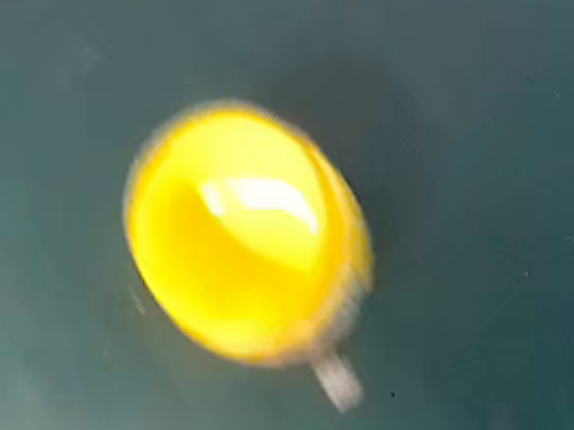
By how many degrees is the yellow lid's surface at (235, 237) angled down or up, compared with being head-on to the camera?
0°
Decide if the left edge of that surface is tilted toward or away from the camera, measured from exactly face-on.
away from the camera
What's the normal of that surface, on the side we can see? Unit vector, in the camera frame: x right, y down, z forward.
[-0.12, -0.02, -0.99]
